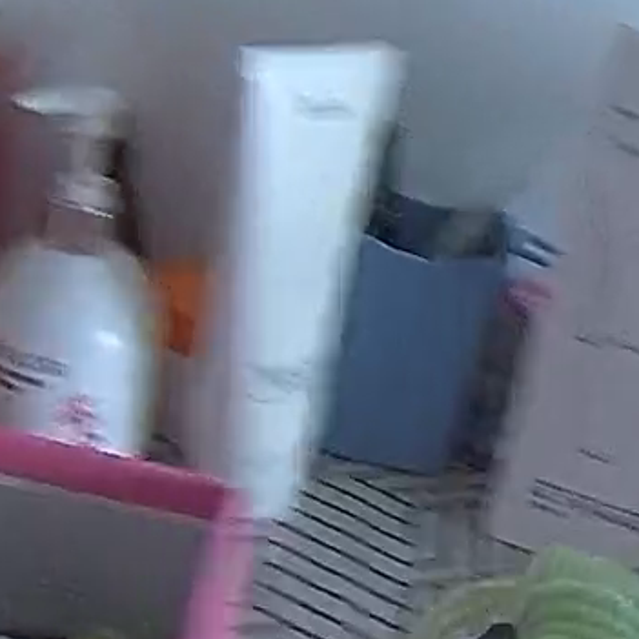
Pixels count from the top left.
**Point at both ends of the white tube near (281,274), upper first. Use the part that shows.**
(333,35) and (240,515)

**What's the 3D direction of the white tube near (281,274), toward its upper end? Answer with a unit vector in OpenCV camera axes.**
[0.19, -0.92, -0.34]

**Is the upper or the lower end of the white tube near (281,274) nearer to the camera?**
Upper.

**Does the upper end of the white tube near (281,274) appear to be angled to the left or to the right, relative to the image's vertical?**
Right.

